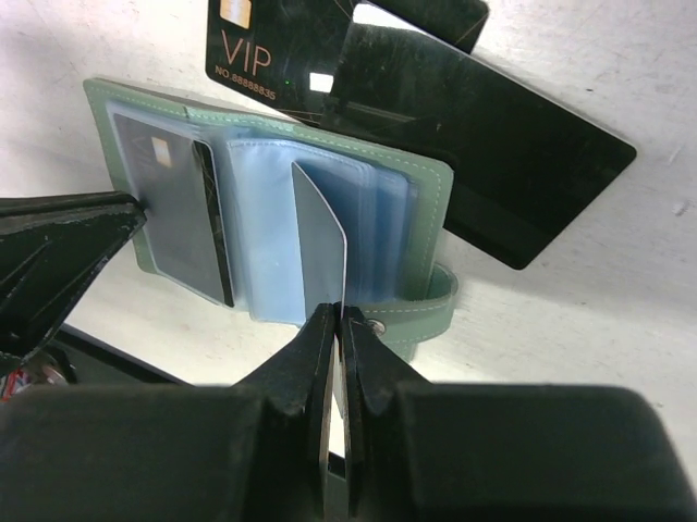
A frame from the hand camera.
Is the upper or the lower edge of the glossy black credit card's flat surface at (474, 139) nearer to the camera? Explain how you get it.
Normal (right, down, forward): [-0.40, 0.56, -0.73]
Result: upper
